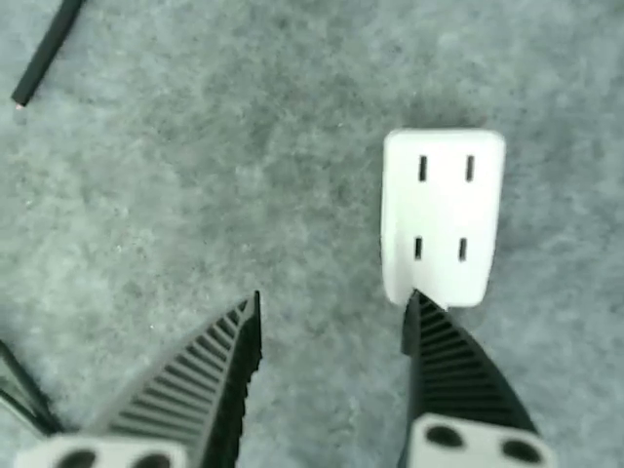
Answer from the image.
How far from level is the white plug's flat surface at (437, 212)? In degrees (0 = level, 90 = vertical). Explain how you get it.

Normal (right, down, forward): (-0.09, 0.21, -0.97)
Up: (-0.06, 0.17, -0.98)
Result: 3°

